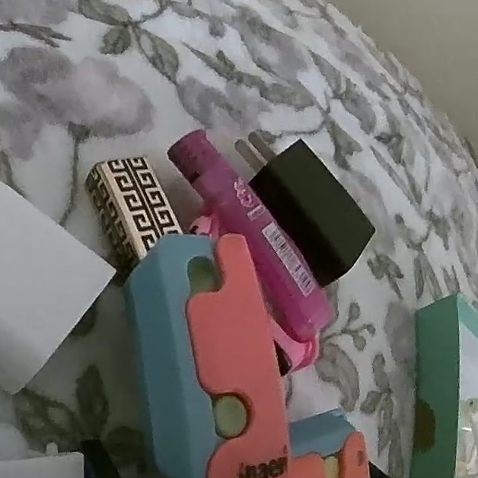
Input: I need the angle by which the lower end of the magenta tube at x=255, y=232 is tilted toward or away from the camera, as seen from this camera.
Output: toward by 2 degrees
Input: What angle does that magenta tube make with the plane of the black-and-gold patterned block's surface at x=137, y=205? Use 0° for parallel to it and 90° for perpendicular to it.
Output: 2 degrees
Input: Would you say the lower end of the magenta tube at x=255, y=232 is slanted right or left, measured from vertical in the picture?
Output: right
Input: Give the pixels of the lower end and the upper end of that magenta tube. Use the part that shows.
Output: x=319, y=334 and x=181, y=137
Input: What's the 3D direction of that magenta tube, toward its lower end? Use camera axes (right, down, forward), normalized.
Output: x=0.59, y=0.80, z=-0.04
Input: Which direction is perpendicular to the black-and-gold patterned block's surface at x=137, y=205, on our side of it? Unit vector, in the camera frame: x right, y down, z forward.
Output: x=0.58, y=-0.43, z=-0.69
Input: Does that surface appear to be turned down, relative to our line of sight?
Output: no
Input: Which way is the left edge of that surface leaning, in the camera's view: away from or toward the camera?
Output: toward
